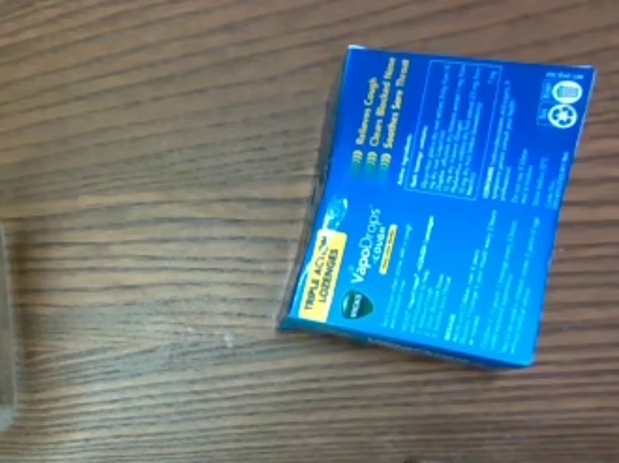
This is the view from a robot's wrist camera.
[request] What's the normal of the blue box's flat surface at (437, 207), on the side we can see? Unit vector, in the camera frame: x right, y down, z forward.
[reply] x=0.17, y=-0.30, z=-0.94
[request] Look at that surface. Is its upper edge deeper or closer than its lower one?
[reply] deeper
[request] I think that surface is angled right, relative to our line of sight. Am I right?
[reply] yes
